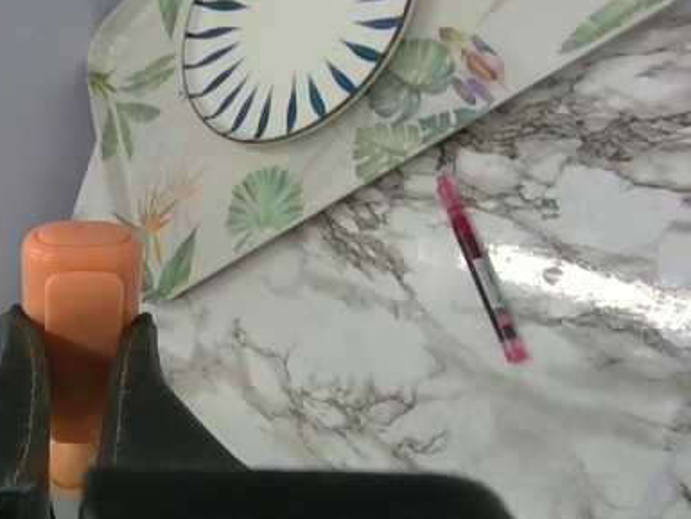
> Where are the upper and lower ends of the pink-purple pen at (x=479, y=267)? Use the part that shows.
(x=441, y=176) and (x=519, y=362)
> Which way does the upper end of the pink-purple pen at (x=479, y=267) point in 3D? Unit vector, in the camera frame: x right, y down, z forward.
x=-0.28, y=-0.89, z=0.36
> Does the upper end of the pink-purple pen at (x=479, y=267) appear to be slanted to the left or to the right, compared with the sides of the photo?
left
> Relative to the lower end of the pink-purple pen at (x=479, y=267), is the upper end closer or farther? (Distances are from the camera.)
farther
